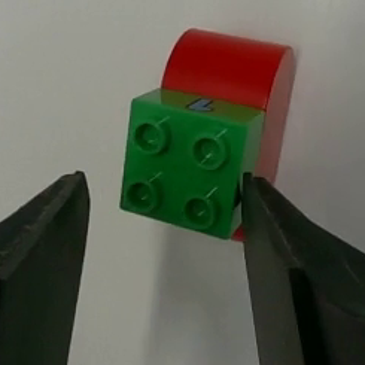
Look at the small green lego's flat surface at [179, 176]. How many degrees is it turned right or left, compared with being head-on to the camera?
left by 15°
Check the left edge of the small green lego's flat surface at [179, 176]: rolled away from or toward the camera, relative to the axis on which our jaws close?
away
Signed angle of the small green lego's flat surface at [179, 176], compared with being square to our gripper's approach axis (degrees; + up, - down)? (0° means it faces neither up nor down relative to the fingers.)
39
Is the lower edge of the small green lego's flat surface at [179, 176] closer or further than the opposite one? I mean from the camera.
further
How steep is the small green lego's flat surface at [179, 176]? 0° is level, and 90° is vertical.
6°
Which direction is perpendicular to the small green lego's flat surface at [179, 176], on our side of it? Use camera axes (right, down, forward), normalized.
[-0.24, 0.29, -0.93]
